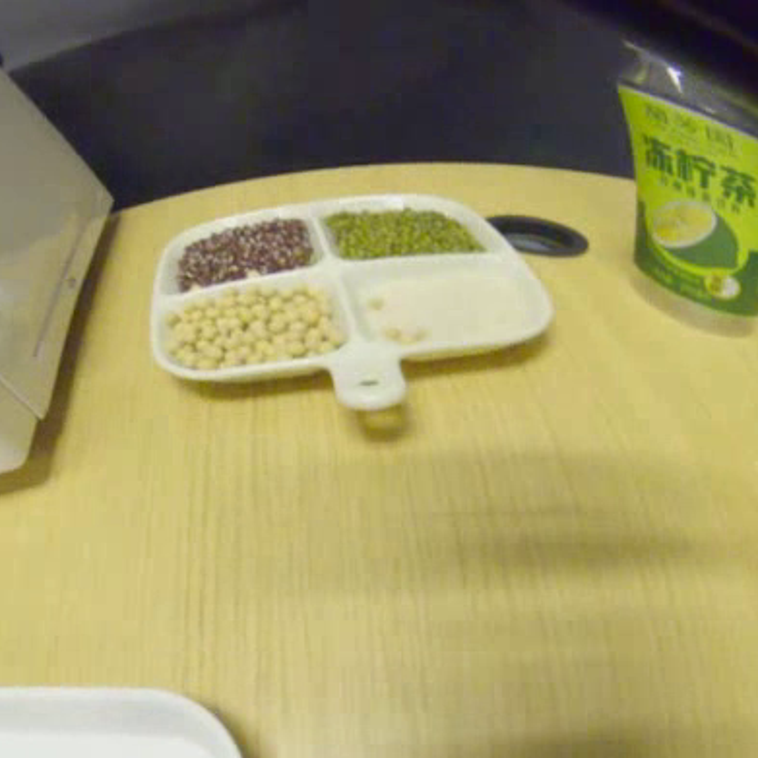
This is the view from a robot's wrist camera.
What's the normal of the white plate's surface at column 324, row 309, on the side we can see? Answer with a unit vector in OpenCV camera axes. (-0.06, -0.73, -0.68)
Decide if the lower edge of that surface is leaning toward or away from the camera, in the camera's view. toward
